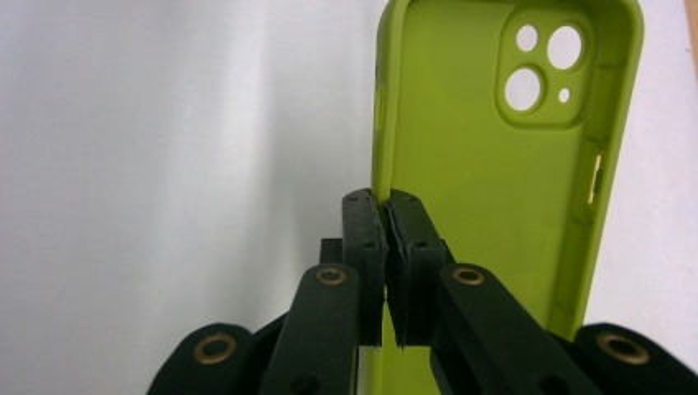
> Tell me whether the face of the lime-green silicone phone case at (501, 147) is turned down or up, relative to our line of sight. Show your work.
Normal (right, down, forward): [0.08, 0.26, -0.96]
Result: Down.
